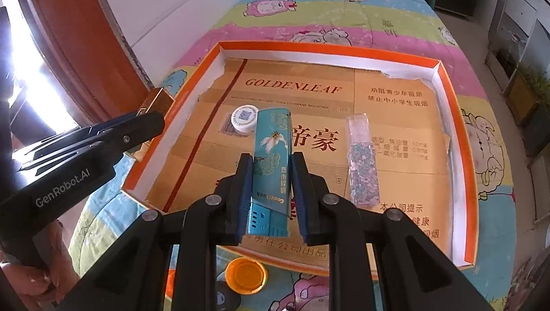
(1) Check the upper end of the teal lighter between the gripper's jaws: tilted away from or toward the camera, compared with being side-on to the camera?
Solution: Away.
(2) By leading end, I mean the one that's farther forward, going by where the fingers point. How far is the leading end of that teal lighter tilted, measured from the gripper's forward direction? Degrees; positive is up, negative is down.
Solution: 39
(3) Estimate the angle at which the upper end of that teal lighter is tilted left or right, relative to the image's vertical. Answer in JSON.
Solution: {"direction": "right", "degrees": 3}
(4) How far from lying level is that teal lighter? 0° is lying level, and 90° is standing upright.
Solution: 6°.
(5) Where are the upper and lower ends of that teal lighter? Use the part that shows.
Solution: (274, 107) and (268, 236)
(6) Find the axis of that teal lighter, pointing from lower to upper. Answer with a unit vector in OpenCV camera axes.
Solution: x=0.04, y=-0.92, z=0.38
